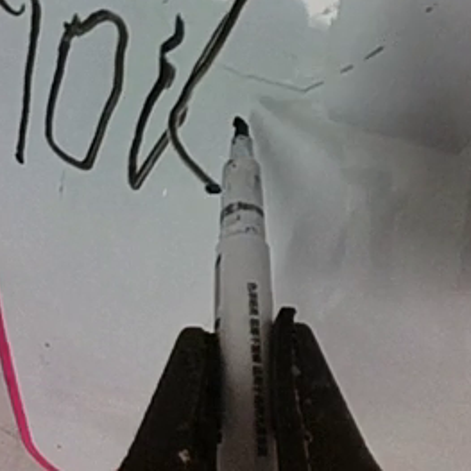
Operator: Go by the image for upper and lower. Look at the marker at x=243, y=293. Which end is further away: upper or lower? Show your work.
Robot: Ends: upper x=240, y=117; lower x=246, y=470
Axis, lower to upper (right, down, forward): [0.00, -0.71, 0.70]
Result: the upper end
